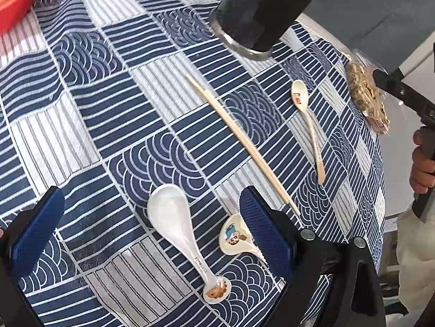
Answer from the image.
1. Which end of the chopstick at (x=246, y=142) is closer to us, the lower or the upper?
Upper.
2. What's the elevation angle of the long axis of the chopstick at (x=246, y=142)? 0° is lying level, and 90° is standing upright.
0°.
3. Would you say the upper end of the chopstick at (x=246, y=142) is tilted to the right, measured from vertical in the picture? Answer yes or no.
No.
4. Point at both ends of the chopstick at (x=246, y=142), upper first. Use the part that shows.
(x=187, y=72) and (x=298, y=216)
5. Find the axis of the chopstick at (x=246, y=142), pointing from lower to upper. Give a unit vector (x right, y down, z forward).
x=-0.62, y=-0.77, z=-0.14
